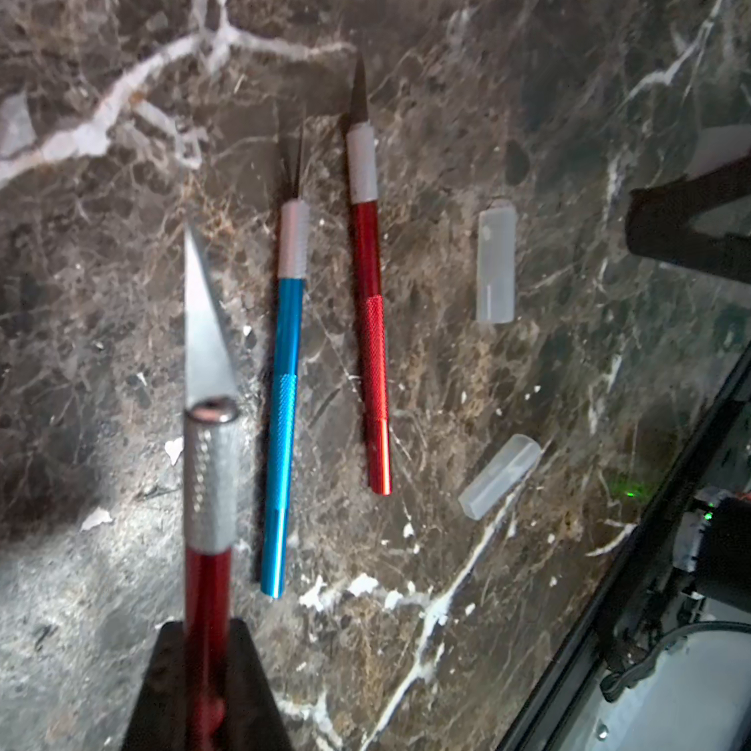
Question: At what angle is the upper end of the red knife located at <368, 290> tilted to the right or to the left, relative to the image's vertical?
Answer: left by 3 degrees

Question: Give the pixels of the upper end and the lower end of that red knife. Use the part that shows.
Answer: <354, 56> and <380, 494>

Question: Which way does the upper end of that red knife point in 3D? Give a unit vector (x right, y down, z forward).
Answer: (-0.06, -0.97, -0.25)

